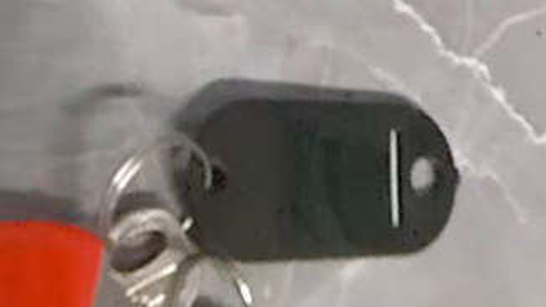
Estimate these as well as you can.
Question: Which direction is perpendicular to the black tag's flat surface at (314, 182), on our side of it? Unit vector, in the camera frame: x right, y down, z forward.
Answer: (0.46, -0.02, -0.89)

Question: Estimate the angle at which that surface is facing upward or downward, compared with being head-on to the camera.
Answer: 0°

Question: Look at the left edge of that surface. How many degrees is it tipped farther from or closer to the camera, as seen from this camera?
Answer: Closer by 29°

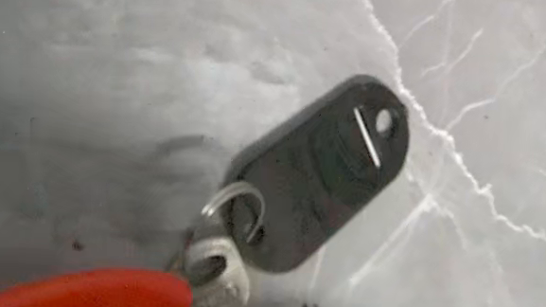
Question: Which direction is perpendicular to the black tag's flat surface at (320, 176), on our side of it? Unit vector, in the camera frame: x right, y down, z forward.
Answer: (0.51, 0.02, -0.86)

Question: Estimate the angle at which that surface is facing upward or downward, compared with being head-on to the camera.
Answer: Down by 3°

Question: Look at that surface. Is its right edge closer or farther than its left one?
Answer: Farther

